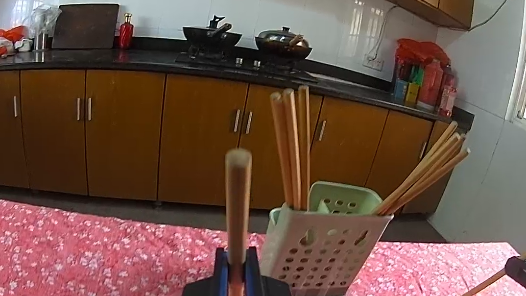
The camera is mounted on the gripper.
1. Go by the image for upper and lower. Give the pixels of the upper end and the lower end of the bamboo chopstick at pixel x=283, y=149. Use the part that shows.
x=275, y=92 and x=289, y=207
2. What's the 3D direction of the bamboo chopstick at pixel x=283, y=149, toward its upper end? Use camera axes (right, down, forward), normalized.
x=-0.14, y=-0.77, z=-0.62
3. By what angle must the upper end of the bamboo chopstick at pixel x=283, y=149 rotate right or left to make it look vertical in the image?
turn it right by 7°
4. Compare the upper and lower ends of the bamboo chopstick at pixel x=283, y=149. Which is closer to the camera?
upper
